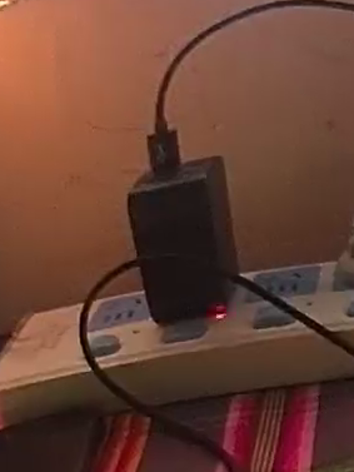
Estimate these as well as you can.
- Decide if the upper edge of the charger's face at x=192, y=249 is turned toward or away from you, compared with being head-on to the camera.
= Toward
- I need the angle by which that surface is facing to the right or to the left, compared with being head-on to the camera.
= 6° left
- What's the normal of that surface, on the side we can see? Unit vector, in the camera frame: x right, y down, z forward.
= (-0.12, 0.36, -0.93)
